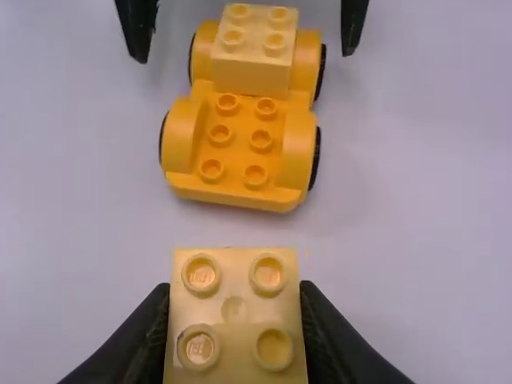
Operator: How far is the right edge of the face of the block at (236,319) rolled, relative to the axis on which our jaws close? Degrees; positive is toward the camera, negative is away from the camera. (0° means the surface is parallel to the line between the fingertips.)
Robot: -2
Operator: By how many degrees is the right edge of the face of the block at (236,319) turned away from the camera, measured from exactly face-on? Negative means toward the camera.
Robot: 1
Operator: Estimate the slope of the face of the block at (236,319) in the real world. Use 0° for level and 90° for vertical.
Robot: 4°.
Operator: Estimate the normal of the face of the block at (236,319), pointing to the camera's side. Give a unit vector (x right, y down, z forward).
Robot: (0.07, -0.40, -0.91)
